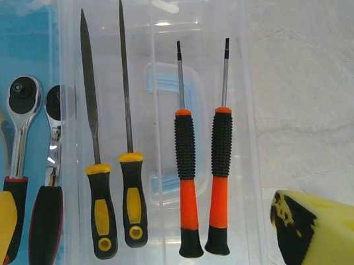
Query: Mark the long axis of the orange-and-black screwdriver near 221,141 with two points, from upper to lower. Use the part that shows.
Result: 226,38 and 215,254
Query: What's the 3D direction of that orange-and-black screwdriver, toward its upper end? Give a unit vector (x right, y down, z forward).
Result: x=0.08, y=-1.00, z=0.05
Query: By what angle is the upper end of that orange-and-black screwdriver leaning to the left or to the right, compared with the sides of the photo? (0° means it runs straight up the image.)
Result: 3° right
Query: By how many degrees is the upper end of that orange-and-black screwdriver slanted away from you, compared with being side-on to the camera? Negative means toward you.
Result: 2
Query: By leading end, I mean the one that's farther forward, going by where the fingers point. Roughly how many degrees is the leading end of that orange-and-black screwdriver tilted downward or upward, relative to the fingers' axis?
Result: 56° up
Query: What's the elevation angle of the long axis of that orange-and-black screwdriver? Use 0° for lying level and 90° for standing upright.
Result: 2°
